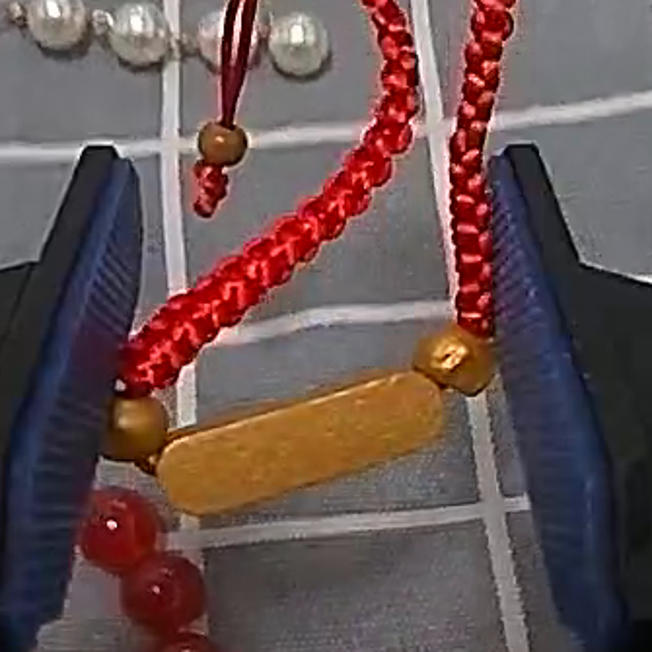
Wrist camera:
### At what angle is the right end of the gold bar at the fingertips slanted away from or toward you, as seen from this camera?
away by 4°

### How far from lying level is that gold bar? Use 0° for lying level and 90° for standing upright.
0°

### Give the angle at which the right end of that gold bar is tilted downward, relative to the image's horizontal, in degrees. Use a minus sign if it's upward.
-18

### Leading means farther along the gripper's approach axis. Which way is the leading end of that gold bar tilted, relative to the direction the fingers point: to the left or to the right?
right

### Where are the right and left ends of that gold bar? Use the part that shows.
443,395 and 159,487

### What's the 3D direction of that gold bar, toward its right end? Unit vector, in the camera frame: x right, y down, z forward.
(0.94, -0.32, 0.12)

